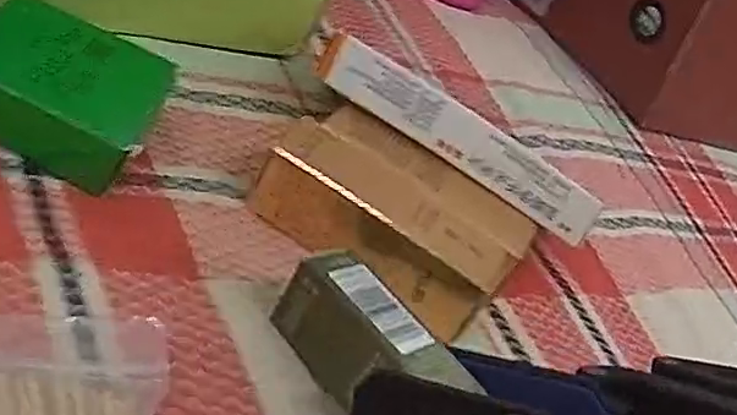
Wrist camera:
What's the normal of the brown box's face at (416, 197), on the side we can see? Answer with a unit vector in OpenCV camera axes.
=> (0.46, -0.74, -0.49)
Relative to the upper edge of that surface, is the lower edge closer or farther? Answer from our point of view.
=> closer
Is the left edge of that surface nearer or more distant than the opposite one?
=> nearer
